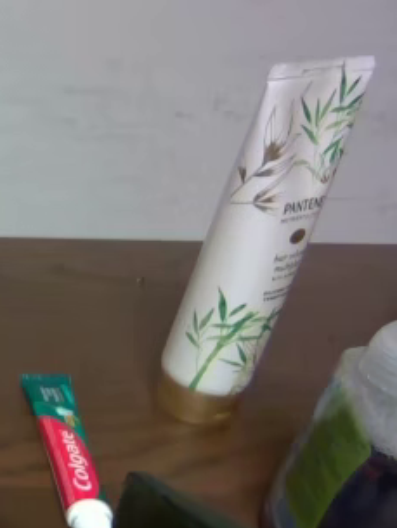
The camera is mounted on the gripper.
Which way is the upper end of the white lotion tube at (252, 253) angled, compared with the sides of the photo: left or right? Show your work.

Ends: upper (329, 57); lower (187, 421)
Result: right

